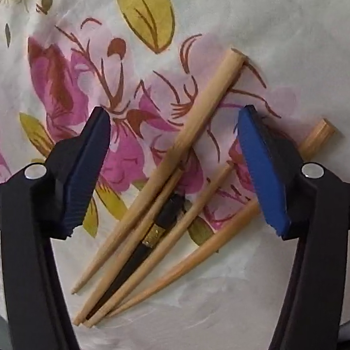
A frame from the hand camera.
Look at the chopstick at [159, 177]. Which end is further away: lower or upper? Lower.
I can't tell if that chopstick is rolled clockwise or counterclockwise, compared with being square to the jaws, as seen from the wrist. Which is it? Clockwise.
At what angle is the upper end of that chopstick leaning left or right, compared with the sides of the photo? 34 degrees right.
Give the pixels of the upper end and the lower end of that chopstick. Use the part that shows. [238, 51] and [73, 293]
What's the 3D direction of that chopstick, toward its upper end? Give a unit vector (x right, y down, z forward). (0.47, -0.69, -0.55)
